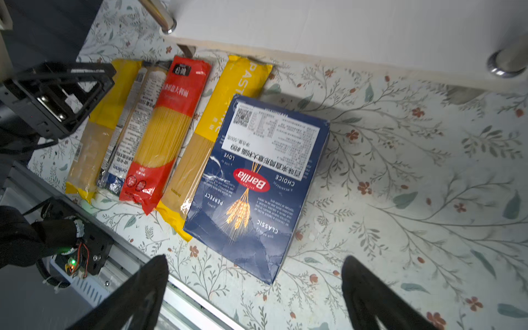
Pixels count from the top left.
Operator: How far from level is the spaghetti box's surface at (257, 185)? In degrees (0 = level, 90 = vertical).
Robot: 2 degrees
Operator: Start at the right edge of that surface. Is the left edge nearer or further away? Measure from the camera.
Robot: Further away
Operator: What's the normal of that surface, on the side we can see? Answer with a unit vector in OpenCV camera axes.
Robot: (-0.22, -0.12, -0.97)
